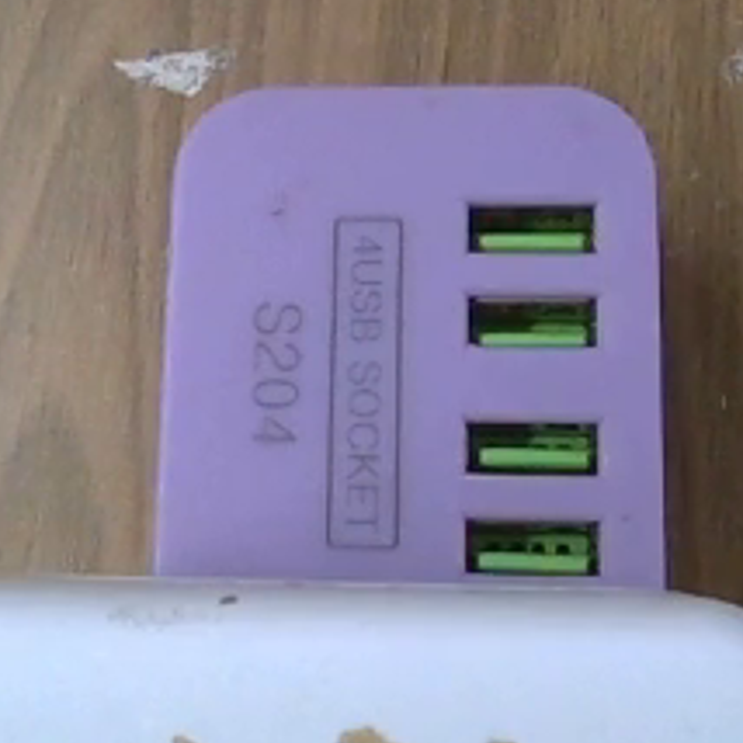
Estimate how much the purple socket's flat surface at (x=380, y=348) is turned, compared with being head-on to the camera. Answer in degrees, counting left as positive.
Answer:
2
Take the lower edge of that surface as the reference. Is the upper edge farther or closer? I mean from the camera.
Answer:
Farther.
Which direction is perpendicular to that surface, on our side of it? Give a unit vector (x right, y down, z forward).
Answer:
[-0.03, -0.18, -0.98]
